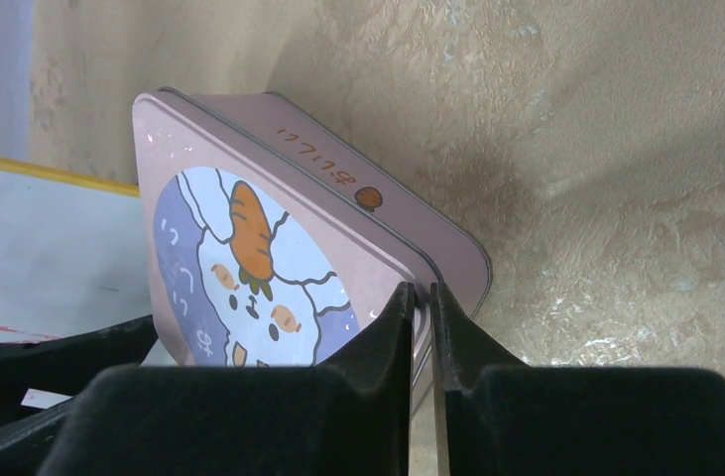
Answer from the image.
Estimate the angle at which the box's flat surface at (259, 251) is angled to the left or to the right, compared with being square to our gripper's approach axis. 34° left
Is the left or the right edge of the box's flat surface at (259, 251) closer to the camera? right
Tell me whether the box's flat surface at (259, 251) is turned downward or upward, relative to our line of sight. down
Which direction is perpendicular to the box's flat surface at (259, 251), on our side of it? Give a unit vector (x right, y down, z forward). x=-0.63, y=0.34, z=-0.70
